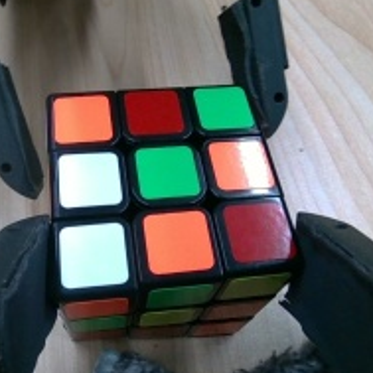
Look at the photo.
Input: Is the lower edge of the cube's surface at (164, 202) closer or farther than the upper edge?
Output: closer
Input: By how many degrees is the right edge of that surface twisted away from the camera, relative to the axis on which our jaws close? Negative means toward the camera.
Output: 2
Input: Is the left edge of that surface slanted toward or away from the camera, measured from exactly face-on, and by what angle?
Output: toward the camera by 6 deg
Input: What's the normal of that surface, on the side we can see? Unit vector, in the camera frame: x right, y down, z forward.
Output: x=0.14, y=-0.48, z=-0.87
